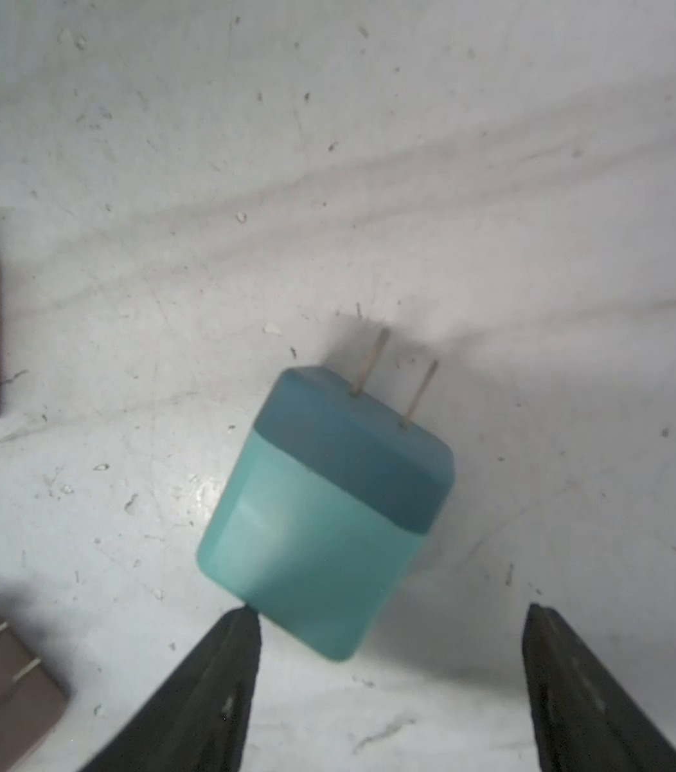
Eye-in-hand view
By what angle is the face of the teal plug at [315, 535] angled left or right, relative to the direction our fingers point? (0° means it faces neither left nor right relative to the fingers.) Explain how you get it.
Normal (right, down, forward): (-0.18, 0.08, -0.98)
Fingers: (0.12, -0.45, 0.89)
Result: left by 3°
